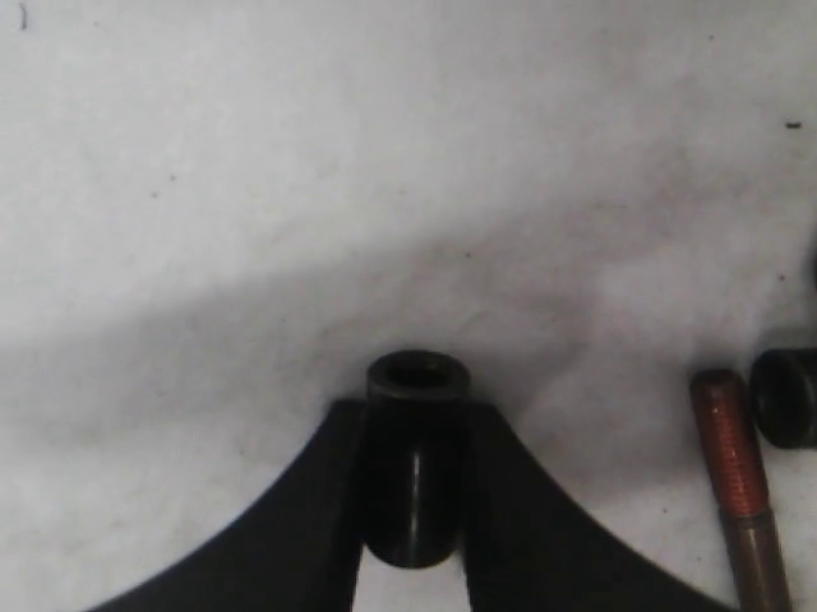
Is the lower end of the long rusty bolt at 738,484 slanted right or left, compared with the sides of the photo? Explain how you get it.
Ends: lower 765,611; upper 712,370
Result: right
